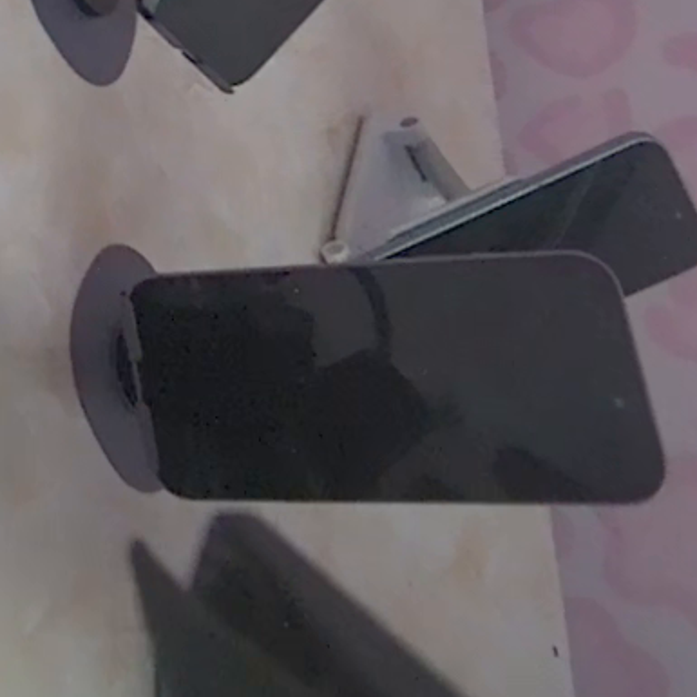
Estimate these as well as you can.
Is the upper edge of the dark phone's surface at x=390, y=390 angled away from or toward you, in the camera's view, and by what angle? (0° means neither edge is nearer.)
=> Toward by 5°
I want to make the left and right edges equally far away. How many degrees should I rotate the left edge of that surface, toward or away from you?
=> Turn it away from me by 5°
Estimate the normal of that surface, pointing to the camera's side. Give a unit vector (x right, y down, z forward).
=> x=0.07, y=0.06, z=-1.00
